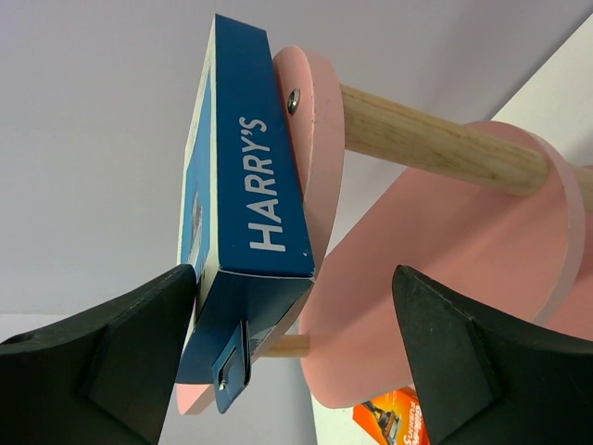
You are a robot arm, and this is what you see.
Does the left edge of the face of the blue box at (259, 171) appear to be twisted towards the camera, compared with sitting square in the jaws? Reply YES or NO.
YES
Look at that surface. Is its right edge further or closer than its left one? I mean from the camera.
Further.
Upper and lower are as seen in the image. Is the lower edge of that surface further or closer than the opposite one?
Closer.
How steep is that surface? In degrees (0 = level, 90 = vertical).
86°.
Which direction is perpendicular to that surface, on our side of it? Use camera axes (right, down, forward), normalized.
[0.33, -0.59, -0.74]
